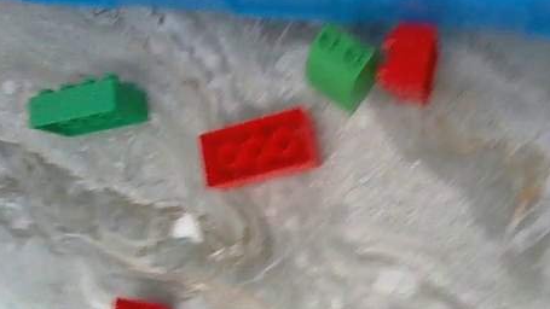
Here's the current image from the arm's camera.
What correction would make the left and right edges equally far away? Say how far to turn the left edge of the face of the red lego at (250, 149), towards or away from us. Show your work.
Normal (right, down, forward): x=-0.36, y=-0.10, z=-0.93
Result: Turn it towards us by 24 degrees
